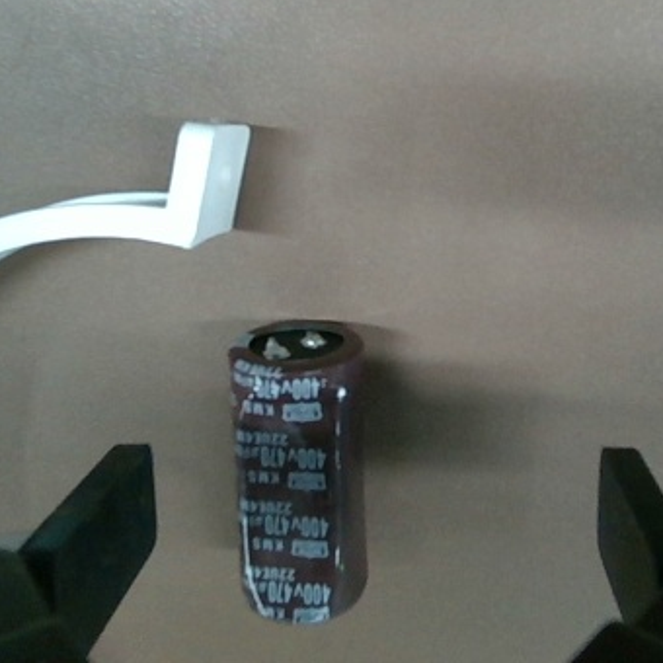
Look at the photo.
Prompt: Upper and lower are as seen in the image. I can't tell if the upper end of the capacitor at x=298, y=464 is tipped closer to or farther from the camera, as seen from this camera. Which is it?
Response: closer

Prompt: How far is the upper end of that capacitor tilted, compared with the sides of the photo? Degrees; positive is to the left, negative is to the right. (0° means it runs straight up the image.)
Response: 2

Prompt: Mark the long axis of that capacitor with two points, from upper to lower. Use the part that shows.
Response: x=293, y=320 and x=302, y=626

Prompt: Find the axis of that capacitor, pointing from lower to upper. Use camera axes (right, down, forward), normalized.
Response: (-0.03, -0.94, -0.33)

